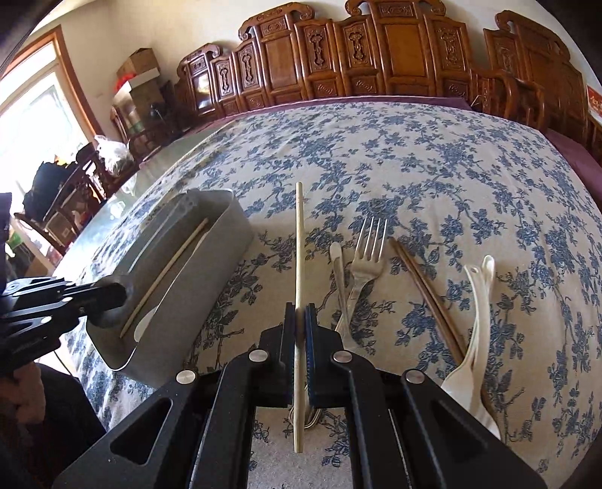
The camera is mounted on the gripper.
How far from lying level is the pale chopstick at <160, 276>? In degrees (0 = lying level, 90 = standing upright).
1 degree

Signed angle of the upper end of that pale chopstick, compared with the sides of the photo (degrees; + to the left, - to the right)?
-37

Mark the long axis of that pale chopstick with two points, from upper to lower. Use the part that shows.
<207, 219> and <119, 337>

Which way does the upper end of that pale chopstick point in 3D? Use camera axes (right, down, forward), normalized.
x=0.47, y=-0.73, z=0.49

